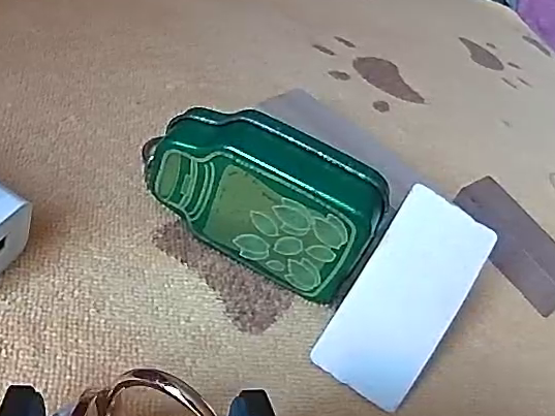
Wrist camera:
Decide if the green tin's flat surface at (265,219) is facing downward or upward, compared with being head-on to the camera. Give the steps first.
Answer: Normal (right, down, forward): [-0.35, 0.58, -0.73]
Result: Down.
